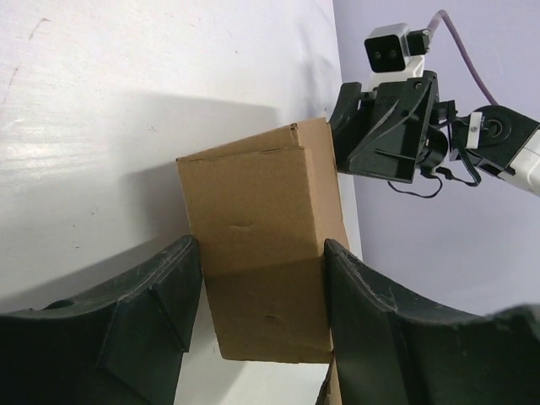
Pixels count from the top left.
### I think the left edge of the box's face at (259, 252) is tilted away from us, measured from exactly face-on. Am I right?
Yes

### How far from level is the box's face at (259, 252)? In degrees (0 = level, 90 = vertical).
81 degrees

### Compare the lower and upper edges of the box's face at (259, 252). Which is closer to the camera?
Upper

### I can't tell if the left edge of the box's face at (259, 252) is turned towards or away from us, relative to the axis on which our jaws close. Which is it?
Away

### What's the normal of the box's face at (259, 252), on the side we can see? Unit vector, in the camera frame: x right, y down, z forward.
x=-0.26, y=0.23, z=-0.94

